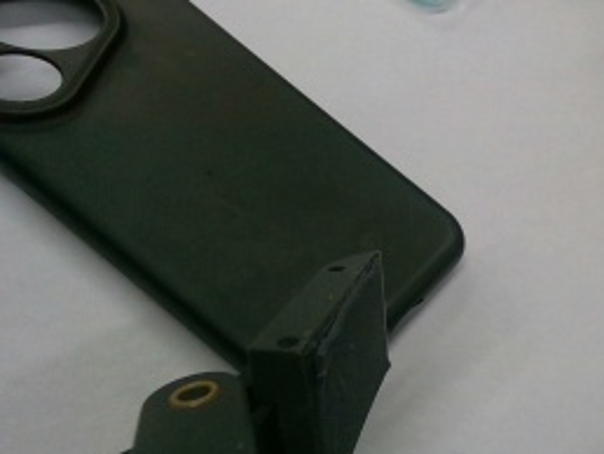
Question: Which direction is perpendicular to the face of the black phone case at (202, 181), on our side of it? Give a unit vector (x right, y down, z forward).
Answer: x=0.07, y=-0.54, z=-0.84

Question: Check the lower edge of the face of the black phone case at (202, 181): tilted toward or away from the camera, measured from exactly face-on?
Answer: toward the camera

